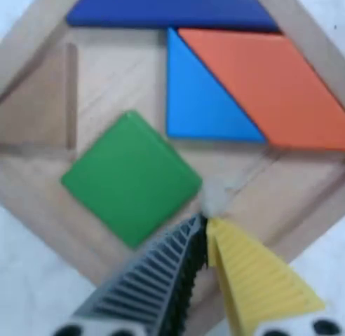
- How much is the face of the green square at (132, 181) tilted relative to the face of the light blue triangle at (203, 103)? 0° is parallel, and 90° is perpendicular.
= 1°
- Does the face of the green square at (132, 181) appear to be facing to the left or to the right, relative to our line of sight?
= left
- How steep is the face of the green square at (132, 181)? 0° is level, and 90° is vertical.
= 1°
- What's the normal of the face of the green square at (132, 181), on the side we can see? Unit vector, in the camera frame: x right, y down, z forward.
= (-0.15, 0.20, -0.97)
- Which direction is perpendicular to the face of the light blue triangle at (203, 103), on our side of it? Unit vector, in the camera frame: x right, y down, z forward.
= (-0.15, 0.19, -0.97)
